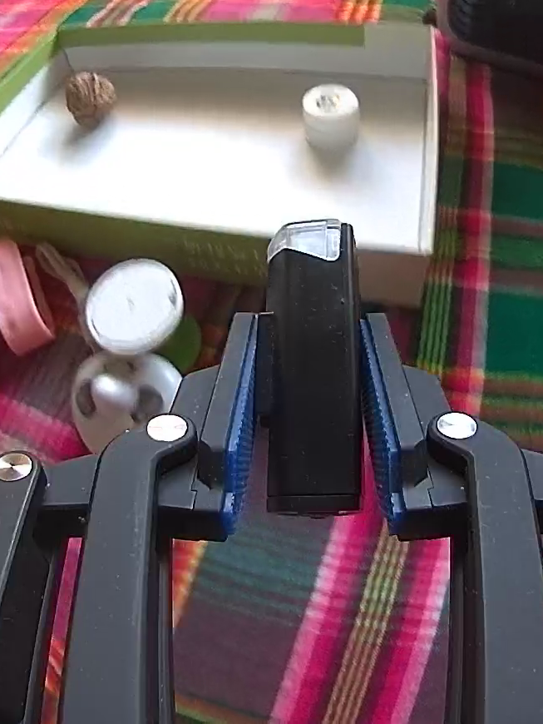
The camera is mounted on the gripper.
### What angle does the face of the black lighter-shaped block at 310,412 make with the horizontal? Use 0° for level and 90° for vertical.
19°

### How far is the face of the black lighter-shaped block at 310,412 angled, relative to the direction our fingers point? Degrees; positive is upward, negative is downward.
39

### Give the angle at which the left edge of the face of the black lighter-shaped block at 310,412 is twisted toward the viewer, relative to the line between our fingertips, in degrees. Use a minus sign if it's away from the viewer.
-6

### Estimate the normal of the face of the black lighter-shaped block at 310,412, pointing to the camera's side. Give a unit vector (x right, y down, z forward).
x=-0.16, y=-0.11, z=-0.98

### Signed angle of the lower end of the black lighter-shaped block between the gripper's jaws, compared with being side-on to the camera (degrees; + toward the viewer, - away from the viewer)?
7

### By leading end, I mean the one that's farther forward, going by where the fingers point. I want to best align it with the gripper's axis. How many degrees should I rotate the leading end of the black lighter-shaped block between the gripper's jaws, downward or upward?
turn it down by 50°

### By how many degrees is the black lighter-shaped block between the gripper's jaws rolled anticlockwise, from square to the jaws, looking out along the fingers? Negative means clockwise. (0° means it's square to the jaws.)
4

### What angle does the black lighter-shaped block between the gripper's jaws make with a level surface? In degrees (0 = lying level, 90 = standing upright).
17°

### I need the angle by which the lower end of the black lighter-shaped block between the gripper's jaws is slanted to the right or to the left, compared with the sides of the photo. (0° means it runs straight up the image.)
right by 3°

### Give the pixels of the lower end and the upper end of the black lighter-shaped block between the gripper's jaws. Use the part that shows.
324,516 and 306,220

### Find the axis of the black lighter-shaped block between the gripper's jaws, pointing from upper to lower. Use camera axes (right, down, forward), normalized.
x=0.03, y=0.99, z=-0.13

